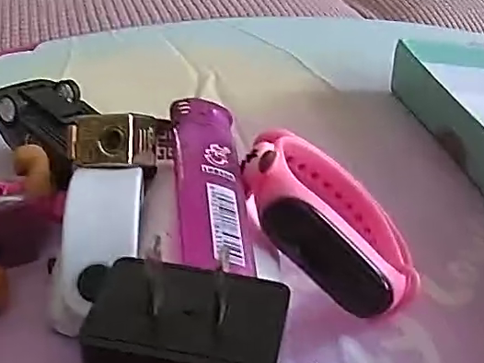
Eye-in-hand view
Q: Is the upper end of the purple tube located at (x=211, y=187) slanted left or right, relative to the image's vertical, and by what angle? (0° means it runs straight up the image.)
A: Left by 4°
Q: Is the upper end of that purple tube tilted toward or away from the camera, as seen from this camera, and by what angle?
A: Away by 49°
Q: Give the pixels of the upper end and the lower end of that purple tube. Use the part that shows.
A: (x=204, y=97) and (x=217, y=279)
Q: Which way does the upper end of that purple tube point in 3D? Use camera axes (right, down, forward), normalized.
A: [-0.07, -0.67, 0.74]
